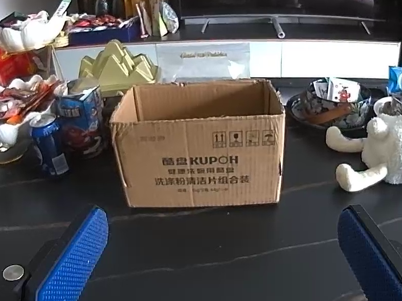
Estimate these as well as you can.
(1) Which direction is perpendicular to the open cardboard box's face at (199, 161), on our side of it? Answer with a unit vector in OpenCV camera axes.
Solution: (-0.04, 0.54, -0.84)
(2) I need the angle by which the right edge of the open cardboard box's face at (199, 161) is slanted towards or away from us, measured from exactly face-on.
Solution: 3 deg towards us.
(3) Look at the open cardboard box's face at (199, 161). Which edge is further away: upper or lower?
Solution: The lower edge.
